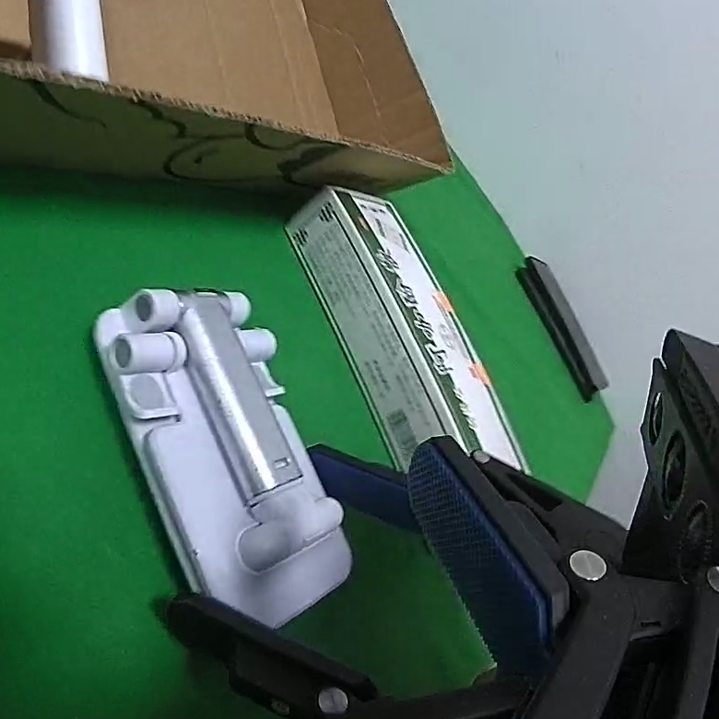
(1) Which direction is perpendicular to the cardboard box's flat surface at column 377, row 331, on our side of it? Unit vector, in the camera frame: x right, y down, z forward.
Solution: (-0.54, 0.08, -0.84)
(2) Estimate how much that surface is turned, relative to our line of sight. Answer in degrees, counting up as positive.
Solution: -3
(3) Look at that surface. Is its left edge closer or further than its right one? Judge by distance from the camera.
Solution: further
